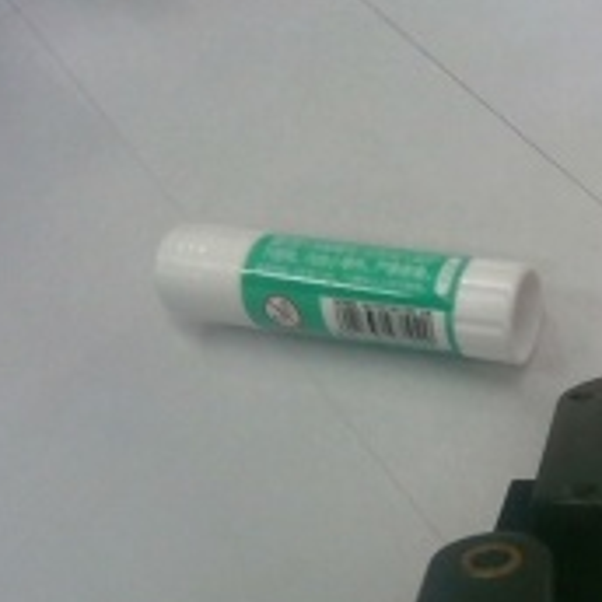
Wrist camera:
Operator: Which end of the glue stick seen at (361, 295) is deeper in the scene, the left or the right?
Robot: left
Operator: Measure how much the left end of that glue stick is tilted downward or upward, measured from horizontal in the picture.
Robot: up by 7°
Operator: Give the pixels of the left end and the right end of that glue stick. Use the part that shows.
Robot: (154, 269) and (537, 317)
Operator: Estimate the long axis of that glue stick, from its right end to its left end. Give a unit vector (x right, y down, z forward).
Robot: (-0.83, -0.10, 0.55)
